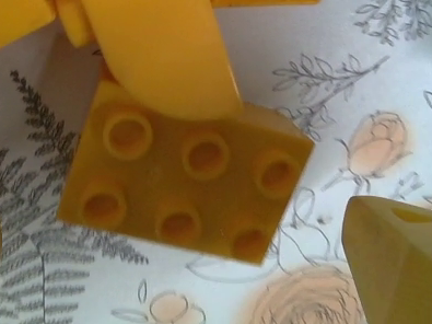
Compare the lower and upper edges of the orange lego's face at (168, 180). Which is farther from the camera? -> Lower
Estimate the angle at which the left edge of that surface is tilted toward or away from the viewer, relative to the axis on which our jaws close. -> 7 deg toward
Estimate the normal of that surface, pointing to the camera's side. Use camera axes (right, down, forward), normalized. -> (0.22, 0.42, -0.88)
